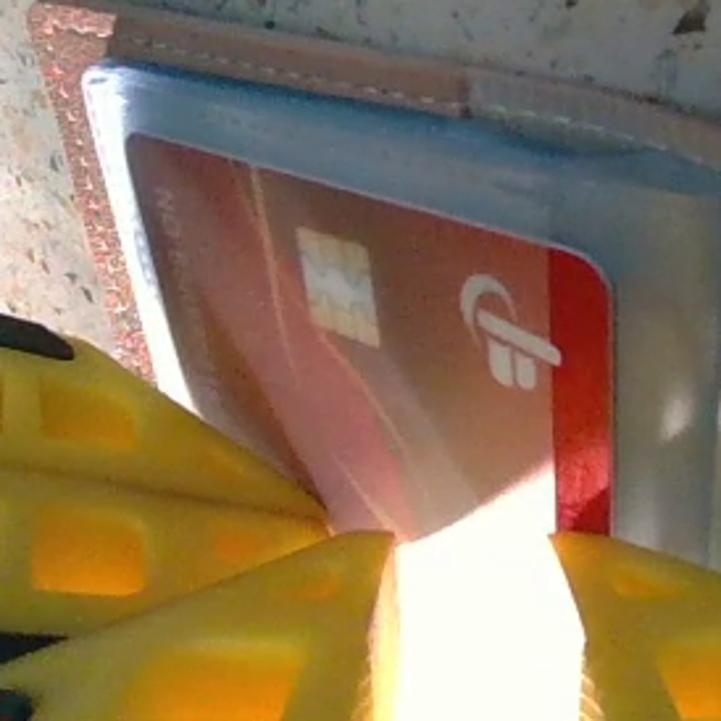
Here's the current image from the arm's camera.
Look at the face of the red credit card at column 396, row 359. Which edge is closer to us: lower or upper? Upper.
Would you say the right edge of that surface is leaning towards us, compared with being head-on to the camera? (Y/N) Y
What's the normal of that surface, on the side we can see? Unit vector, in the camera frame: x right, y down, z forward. [-0.65, 0.50, -0.57]
